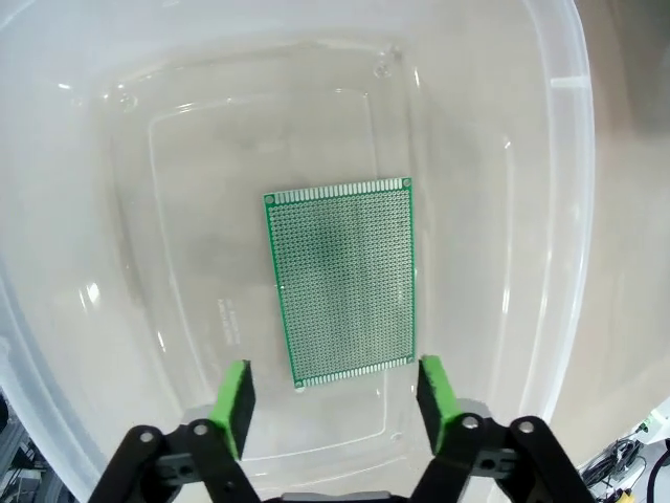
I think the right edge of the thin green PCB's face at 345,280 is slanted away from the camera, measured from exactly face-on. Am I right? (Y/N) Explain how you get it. Normal (right, down, forward): [0.21, 0.32, -0.92]
Result: Y
